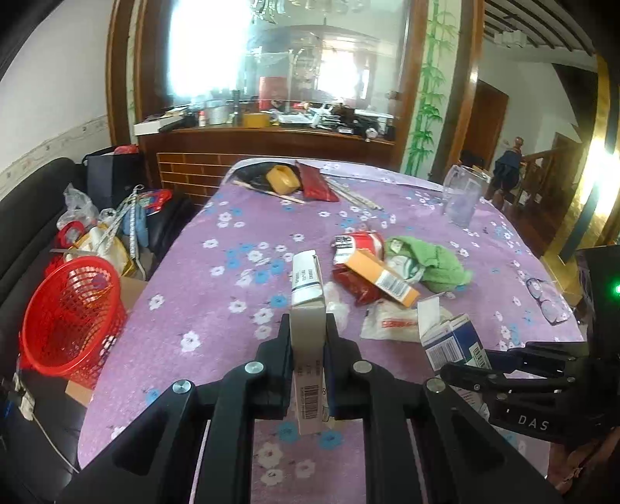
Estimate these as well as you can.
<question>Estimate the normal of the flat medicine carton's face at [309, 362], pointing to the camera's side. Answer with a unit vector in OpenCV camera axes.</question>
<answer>(0.04, 0.36, -0.93)</answer>
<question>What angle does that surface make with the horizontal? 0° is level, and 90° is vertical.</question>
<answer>71°.</answer>
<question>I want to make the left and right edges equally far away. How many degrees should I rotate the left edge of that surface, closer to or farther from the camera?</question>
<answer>Turn it farther from the camera by 3°.</answer>
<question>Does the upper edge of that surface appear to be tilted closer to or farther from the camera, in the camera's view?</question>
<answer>Closer.</answer>
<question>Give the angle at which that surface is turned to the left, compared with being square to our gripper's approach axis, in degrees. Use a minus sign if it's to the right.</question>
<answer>-2</answer>
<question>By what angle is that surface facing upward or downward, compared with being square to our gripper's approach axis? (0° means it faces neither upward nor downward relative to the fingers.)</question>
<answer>Down by 8°.</answer>
